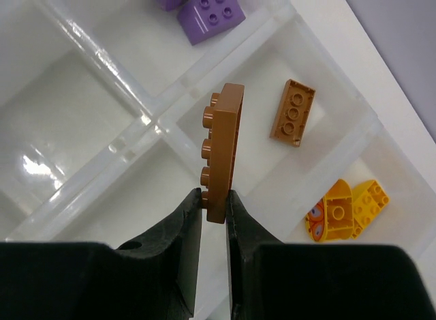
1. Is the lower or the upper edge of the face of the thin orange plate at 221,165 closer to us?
upper
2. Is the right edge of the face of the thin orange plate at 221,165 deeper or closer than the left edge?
closer
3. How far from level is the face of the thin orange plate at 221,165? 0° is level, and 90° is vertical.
37°
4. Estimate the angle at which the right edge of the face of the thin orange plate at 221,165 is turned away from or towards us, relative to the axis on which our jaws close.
towards by 6°
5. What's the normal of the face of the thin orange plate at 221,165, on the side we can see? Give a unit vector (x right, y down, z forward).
(-0.13, 0.56, -0.82)
